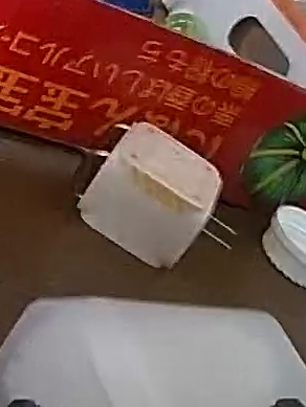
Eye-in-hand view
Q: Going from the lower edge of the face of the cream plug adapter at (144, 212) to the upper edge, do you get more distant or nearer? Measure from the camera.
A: Nearer
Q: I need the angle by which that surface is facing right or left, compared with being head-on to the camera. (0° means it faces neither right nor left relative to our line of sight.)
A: 13° left
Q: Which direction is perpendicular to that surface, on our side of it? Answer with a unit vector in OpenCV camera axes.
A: [-0.20, 0.42, -0.89]
